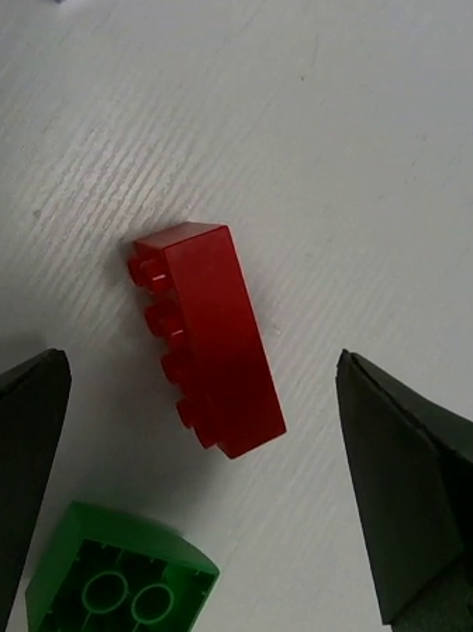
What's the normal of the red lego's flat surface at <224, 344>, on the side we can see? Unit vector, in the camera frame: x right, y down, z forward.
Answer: [0.39, 0.18, -0.90]
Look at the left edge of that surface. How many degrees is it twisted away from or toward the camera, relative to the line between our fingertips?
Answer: 22 degrees toward
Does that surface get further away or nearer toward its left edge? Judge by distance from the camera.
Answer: nearer
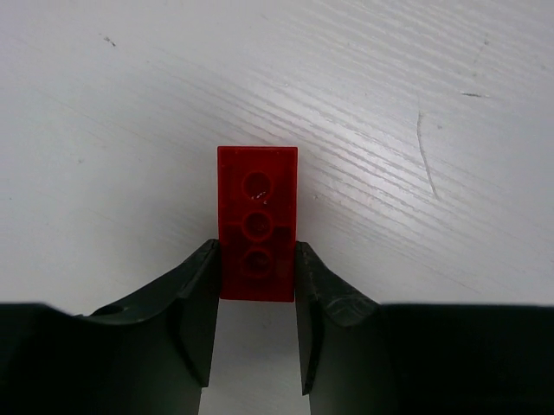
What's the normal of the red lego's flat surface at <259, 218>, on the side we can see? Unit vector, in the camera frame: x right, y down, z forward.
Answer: [-0.06, 0.17, -0.98]
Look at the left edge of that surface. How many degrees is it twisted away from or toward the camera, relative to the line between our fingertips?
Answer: 4 degrees away
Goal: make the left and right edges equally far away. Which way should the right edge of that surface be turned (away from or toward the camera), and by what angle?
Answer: turn it 7 degrees away from the camera
